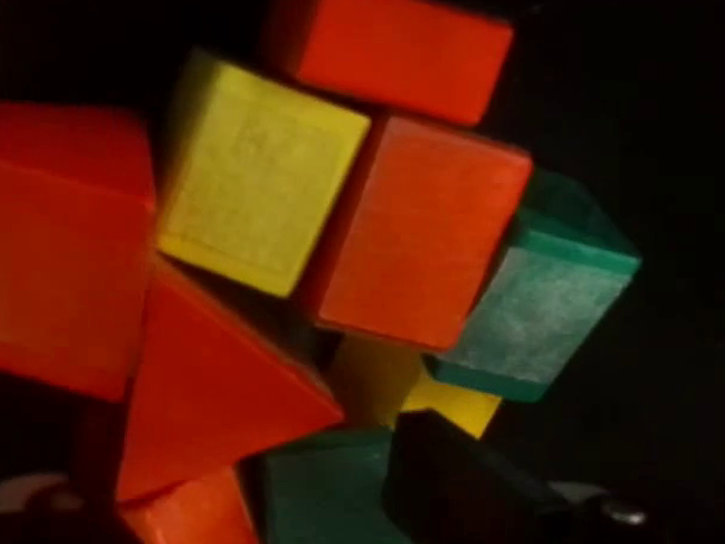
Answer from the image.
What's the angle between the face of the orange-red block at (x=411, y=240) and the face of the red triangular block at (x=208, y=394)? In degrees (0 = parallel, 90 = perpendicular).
5 degrees.
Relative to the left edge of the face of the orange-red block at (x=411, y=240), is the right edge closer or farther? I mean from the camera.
Farther.
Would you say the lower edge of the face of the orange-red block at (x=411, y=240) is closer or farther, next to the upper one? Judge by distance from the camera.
Farther.
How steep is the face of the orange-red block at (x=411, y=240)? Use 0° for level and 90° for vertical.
3 degrees.
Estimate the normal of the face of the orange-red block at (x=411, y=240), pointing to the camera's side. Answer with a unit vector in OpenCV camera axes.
(0.31, 0.30, -0.90)
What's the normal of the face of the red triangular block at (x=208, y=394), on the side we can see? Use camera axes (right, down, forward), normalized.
(0.39, 0.27, -0.88)
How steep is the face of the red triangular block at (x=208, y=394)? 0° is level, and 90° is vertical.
5 degrees.
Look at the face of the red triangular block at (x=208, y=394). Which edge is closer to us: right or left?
The left edge.
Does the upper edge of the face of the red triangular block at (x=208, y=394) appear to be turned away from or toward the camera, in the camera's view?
Toward the camera.
